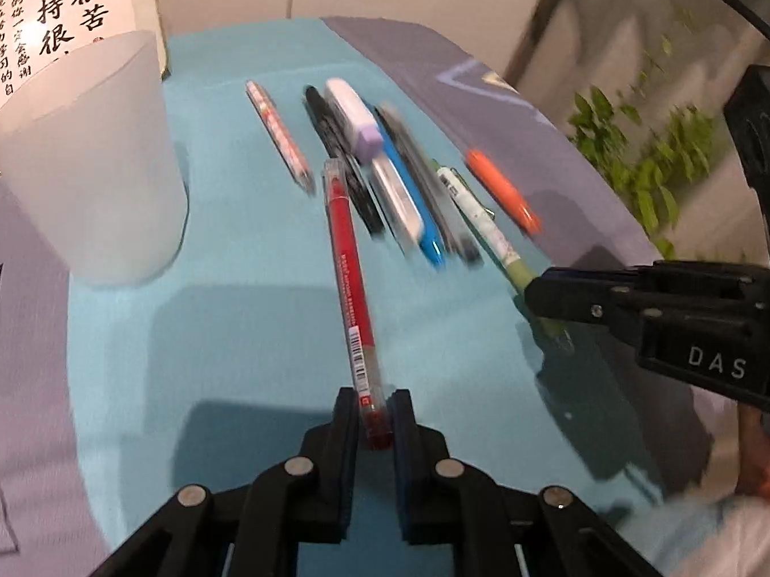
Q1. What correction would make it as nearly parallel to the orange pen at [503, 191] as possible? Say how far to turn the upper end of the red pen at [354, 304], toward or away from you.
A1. Turn it 7° toward me.

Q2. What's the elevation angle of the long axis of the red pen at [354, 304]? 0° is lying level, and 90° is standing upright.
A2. 1°.

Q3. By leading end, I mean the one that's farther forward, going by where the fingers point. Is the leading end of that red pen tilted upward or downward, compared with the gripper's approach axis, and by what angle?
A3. 50° up.

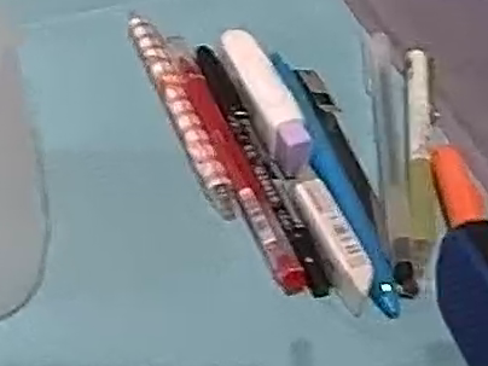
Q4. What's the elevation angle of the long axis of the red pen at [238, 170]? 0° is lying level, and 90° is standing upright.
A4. 2°.

